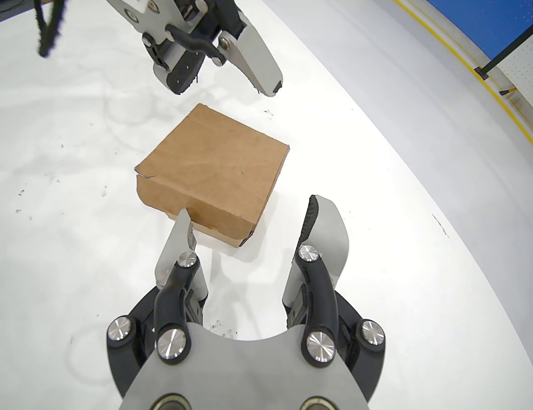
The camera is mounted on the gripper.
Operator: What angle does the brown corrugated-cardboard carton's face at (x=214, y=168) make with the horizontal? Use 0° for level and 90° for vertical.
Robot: 13 degrees
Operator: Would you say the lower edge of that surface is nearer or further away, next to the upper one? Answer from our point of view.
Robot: Nearer
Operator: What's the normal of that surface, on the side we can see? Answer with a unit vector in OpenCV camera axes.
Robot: (0.23, -0.50, -0.84)
